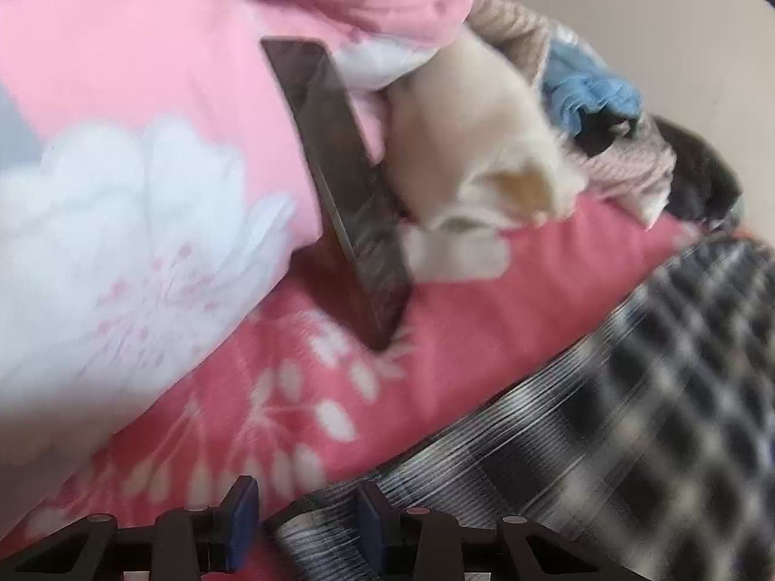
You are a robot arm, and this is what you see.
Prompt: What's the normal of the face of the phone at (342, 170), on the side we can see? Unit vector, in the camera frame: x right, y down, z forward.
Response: (0.93, -0.12, -0.36)

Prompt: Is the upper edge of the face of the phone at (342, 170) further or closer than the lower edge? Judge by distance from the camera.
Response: further

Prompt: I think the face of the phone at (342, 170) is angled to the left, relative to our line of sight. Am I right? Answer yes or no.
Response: no

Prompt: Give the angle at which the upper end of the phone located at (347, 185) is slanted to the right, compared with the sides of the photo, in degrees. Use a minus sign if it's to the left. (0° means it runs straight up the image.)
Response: -18

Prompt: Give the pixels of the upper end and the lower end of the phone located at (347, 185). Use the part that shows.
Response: (290, 30) and (395, 346)

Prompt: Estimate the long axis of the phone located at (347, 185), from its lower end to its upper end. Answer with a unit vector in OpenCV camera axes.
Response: (-0.25, -0.91, -0.34)

